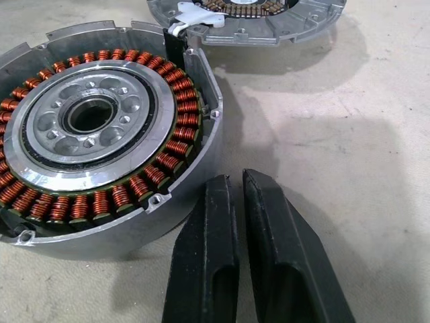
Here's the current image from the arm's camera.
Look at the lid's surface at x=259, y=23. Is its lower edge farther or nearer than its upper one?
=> Nearer
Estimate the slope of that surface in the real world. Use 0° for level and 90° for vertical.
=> 4°
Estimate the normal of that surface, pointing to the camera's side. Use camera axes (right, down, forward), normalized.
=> (0.04, -0.51, -0.86)
